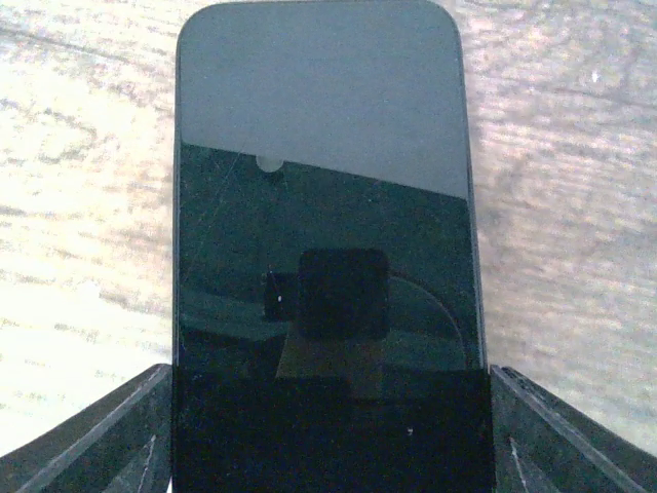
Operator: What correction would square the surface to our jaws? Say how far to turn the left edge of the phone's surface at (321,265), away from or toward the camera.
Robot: Turn it away from the camera by 1 degree.
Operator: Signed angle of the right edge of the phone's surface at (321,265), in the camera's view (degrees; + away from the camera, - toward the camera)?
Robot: 0
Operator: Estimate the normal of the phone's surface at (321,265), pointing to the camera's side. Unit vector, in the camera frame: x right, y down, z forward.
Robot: x=0.02, y=-0.10, z=-1.00
